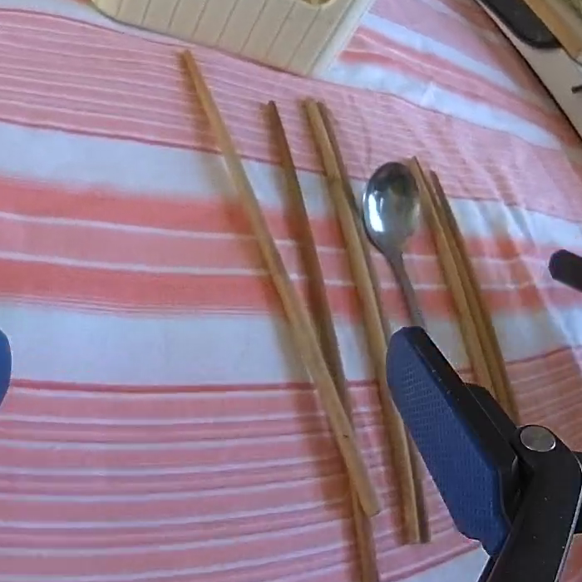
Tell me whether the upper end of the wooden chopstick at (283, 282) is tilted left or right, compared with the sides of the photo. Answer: left
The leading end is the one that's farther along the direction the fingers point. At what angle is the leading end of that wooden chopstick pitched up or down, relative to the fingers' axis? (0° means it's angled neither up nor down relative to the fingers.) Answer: up by 42°
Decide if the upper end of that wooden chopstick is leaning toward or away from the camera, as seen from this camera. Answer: away
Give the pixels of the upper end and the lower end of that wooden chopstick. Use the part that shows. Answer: (184, 50) and (373, 515)
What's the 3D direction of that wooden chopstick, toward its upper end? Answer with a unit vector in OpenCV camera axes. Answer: (-0.37, -0.88, 0.29)
